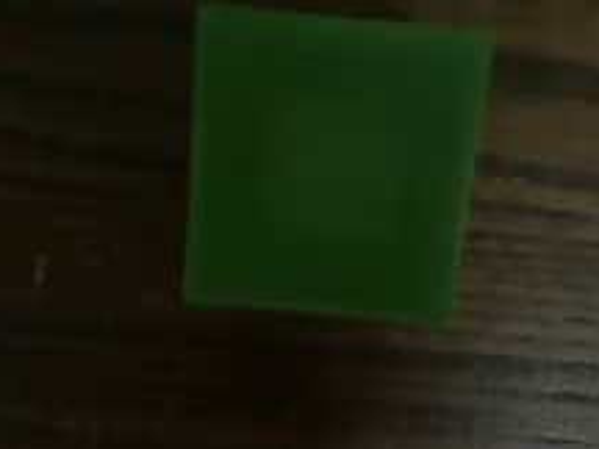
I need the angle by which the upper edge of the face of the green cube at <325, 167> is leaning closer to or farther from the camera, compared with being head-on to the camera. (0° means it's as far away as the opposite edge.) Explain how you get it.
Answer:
Normal (right, down, forward): [0.01, 0.07, -1.00]
Result: closer to the camera by 1°
